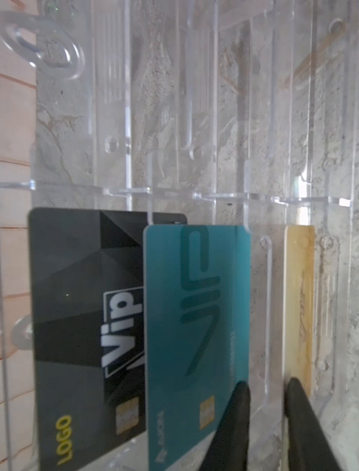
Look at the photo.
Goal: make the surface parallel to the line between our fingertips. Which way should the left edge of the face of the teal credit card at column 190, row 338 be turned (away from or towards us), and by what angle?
turn it away from us by 43°
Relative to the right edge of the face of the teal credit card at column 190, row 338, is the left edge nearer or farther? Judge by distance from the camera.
nearer
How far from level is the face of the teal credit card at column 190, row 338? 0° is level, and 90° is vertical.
70°
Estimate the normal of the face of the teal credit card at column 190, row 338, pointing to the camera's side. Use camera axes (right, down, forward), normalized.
(0.43, 0.05, -0.90)
